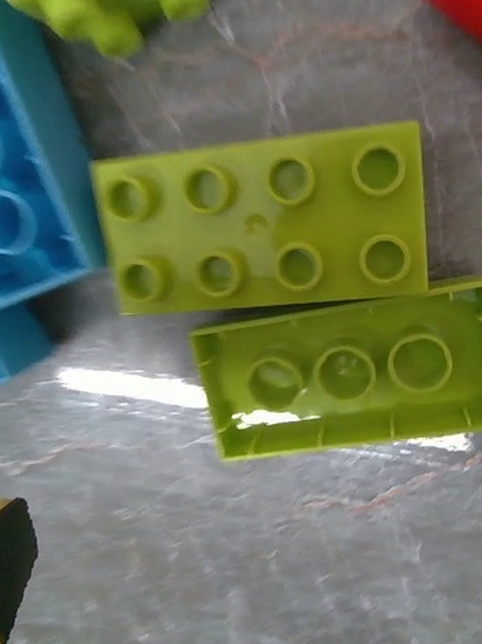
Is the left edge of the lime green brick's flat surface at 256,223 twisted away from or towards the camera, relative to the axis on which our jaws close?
Away from the camera.
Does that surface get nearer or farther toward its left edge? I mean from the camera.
Farther.
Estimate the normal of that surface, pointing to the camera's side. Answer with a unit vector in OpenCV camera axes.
(-0.26, 0.24, -0.94)
